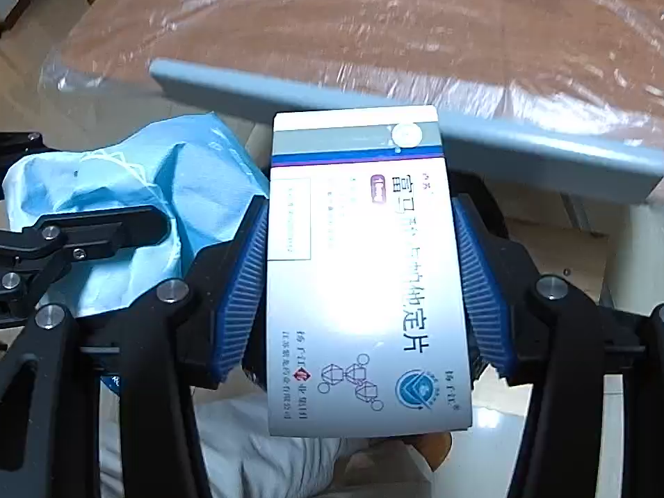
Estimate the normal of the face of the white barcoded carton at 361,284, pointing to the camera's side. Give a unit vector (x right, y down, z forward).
[-0.12, -0.27, -0.96]
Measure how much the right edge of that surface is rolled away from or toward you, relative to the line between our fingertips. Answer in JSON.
{"direction": "toward", "degrees": 3}
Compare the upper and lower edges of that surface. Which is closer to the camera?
Lower
